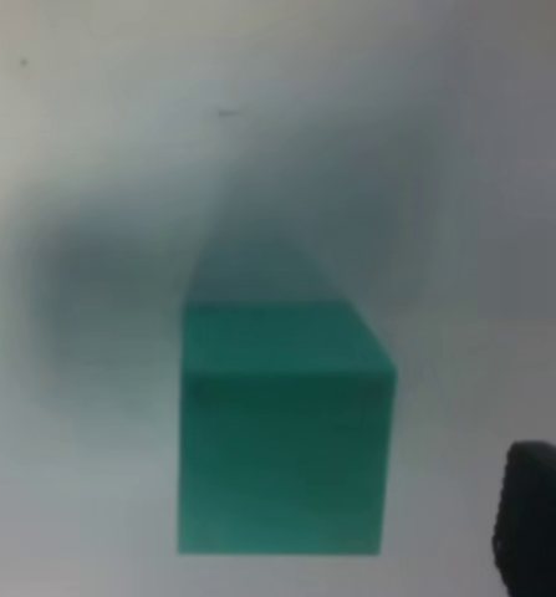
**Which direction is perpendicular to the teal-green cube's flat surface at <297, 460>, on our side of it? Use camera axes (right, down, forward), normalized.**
[0.16, 0.20, -0.97]

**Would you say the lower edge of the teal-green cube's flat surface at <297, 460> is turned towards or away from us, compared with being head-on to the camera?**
away from us

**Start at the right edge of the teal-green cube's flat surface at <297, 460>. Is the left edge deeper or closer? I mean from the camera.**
closer

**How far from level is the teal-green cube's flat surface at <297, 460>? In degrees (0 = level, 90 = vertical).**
4 degrees

